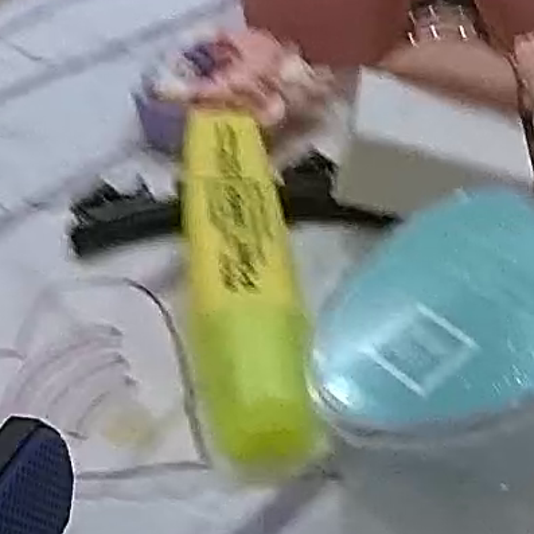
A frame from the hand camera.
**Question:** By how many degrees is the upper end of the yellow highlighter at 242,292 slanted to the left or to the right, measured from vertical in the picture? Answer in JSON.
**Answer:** {"direction": "left", "degrees": 8}

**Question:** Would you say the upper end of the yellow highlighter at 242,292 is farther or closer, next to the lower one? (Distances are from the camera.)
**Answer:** farther

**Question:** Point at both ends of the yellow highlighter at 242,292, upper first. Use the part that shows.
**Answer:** 221,107 and 269,476

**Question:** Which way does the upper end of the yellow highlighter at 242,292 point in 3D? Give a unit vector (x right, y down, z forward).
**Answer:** (-0.11, -0.73, 0.67)

